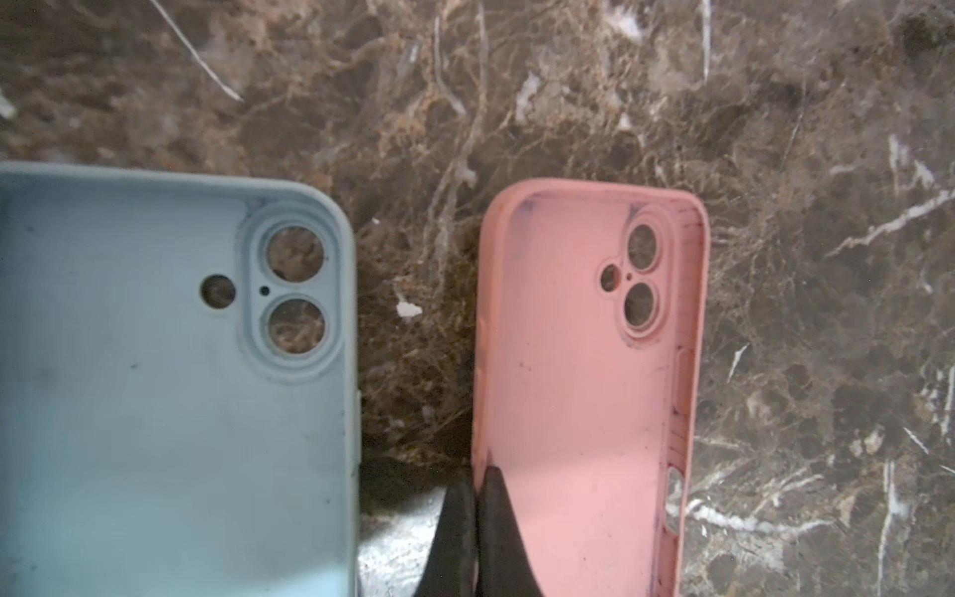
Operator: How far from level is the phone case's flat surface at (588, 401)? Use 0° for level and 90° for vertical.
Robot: 2°
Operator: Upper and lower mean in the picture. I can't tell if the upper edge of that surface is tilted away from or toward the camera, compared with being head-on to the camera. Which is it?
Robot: Toward
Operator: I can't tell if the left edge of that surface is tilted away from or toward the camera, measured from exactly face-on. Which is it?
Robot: Toward
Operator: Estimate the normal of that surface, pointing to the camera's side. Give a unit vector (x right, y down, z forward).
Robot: x=0.34, y=0.08, z=-0.94
